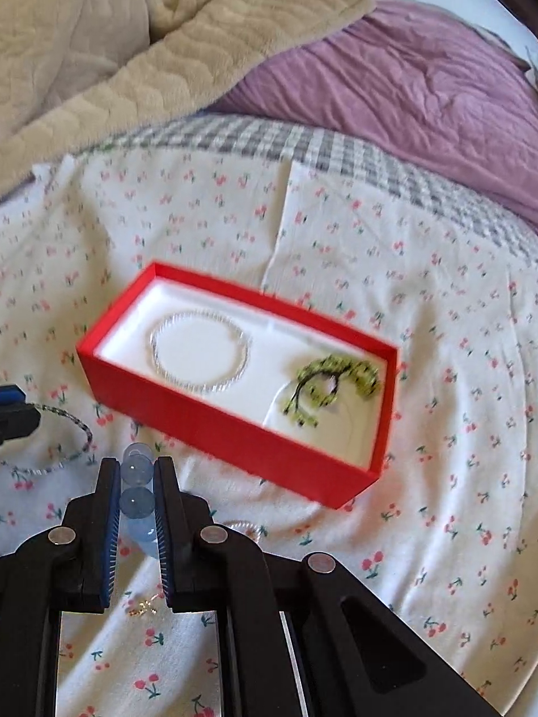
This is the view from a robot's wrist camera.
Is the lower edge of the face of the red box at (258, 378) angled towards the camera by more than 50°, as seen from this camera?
No
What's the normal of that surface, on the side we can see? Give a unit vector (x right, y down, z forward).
(0.16, -0.57, -0.81)
